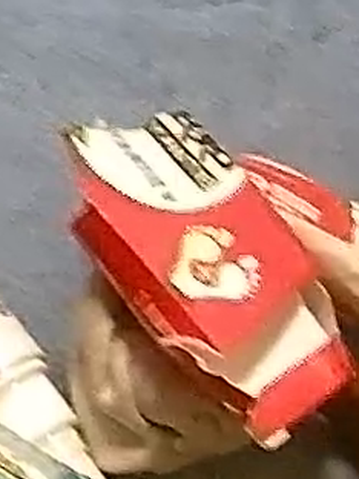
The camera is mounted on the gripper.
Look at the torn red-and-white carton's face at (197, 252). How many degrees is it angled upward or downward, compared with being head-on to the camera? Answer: upward by 36°
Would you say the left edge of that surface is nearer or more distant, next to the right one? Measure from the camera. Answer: nearer
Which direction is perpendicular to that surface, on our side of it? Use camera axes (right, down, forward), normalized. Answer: [0.33, -0.57, -0.75]
